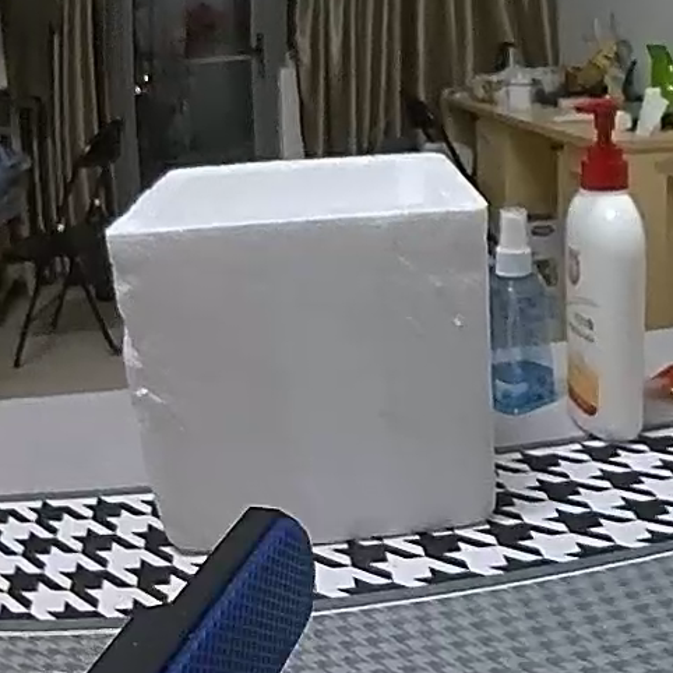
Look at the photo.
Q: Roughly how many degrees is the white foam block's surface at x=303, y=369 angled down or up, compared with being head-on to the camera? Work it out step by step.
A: Normal (right, down, forward): [0.01, 0.33, -0.94]
Result: down by 22 deg
